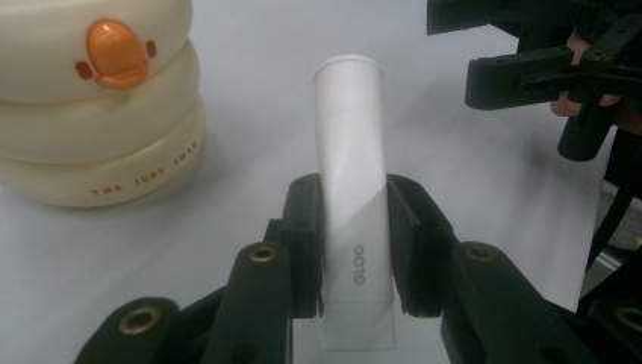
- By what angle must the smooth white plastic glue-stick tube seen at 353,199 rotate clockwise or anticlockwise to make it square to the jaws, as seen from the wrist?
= turn it 2 degrees clockwise
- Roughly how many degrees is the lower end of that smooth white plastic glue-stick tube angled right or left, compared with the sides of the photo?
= 2 degrees right
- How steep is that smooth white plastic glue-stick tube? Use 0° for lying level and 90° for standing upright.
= 28 degrees
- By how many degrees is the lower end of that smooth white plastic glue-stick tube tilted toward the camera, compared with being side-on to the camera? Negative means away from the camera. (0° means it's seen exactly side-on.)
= 6
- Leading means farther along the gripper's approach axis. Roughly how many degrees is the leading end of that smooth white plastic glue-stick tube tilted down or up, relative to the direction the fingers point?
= 64 degrees up
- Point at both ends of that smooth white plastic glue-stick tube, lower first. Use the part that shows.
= 359,349 and 347,56
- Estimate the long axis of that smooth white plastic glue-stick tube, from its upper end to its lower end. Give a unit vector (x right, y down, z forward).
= (0.03, 0.99, -0.15)
